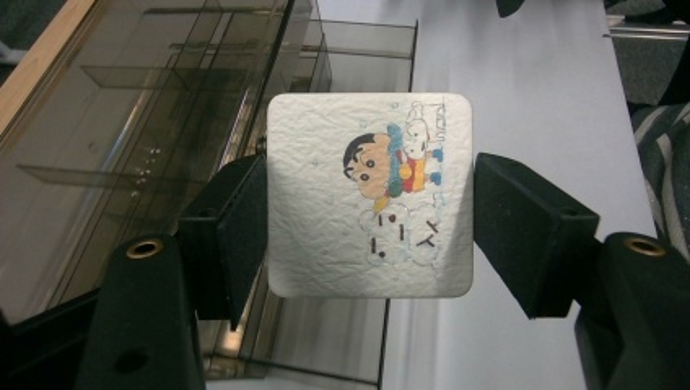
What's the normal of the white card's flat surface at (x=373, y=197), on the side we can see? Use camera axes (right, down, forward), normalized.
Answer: [-0.05, 0.00, -1.00]
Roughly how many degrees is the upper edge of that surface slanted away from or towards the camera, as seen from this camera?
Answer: 0°
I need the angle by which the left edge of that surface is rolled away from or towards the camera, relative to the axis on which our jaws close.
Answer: Away by 3°
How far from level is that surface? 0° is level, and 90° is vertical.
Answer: 27°
